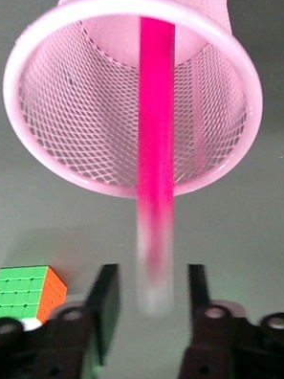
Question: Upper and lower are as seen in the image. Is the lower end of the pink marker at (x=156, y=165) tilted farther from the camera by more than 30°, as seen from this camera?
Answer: nope

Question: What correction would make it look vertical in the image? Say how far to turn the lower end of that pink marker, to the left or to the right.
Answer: turn it right by 1°

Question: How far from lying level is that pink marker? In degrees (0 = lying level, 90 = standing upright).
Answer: 33°

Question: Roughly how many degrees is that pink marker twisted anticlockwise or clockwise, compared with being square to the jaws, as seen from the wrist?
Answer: clockwise by 3°

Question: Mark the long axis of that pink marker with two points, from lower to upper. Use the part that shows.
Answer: (x=153, y=315) and (x=159, y=17)

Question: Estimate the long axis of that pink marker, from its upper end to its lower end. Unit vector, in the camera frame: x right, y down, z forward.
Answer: [-0.01, 0.95, 0.31]

